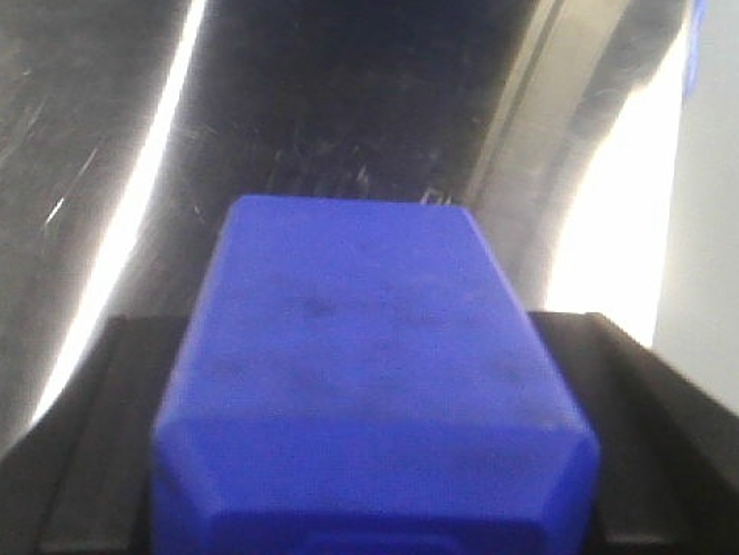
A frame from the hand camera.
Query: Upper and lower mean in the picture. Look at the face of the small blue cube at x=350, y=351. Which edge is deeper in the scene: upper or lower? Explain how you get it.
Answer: Normal (right, down, forward): [0.06, -0.86, -0.51]
Result: Upper
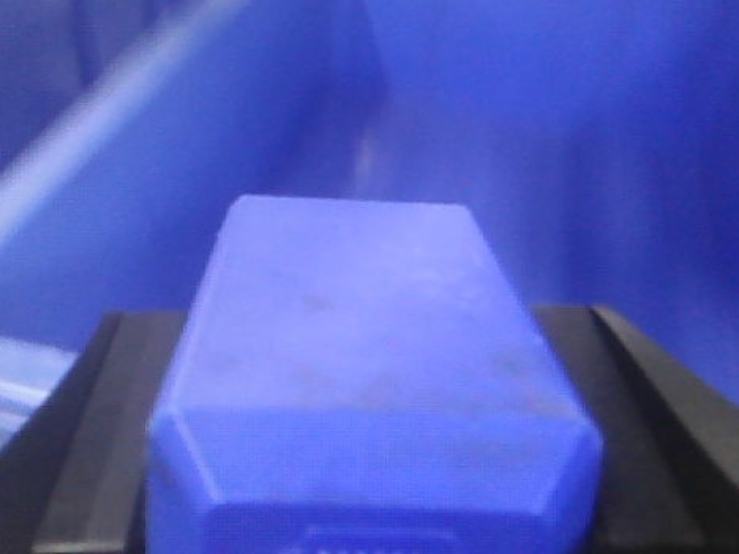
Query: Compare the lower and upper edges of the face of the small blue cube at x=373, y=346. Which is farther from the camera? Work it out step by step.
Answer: Normal (right, down, forward): [0.05, -0.90, -0.42]
Result: Upper
